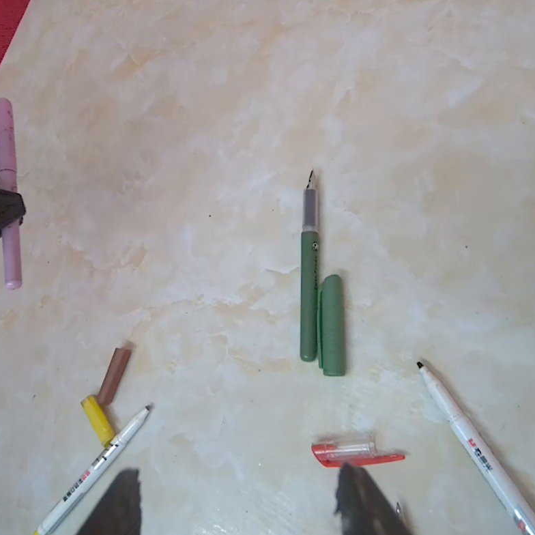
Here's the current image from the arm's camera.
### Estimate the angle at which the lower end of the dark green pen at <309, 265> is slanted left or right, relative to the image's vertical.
1° left.

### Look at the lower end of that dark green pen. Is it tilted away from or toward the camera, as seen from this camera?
Toward.

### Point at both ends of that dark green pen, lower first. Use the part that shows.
<308, 361> and <310, 170>

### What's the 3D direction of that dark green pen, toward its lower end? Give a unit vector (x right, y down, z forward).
x=-0.04, y=0.96, z=-0.27

